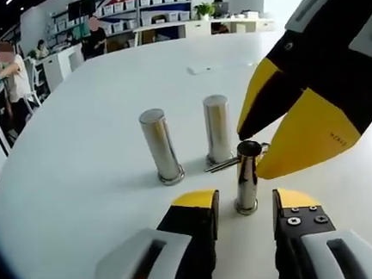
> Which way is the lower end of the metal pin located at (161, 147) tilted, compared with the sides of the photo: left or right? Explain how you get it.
Ends: lower (175, 184); upper (149, 109)
Result: Right
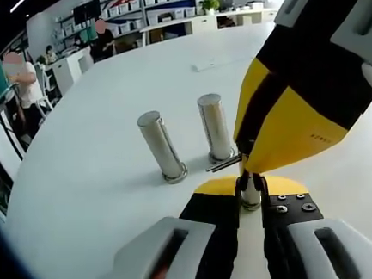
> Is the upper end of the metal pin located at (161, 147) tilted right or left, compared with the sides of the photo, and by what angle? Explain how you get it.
Ends: upper (145, 113); lower (180, 180)
Result: 28 degrees left
